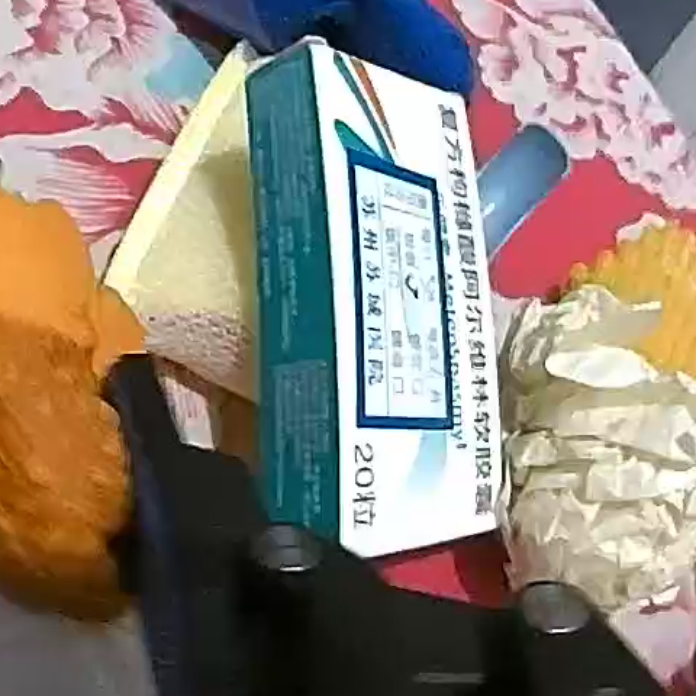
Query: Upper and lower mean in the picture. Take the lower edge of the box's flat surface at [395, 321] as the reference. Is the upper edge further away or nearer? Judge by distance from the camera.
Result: Further away
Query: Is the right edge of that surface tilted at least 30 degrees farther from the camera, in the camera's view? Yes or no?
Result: Yes
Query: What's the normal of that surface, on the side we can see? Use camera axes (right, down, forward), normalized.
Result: [0.74, -0.13, -0.65]
